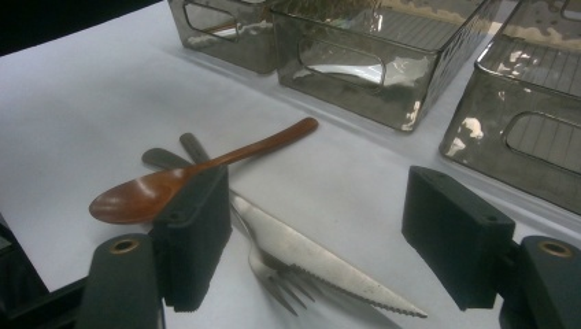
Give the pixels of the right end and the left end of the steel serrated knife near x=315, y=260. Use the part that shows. x=423, y=323 and x=223, y=205
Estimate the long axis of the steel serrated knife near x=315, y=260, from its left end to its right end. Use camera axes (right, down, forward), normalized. (0.81, 0.36, -0.46)
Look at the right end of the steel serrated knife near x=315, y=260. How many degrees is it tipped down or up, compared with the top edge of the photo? Down by 31°.
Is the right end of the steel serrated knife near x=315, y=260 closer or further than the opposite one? Closer.
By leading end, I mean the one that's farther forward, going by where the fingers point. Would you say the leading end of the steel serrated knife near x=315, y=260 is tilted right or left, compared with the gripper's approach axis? Left.
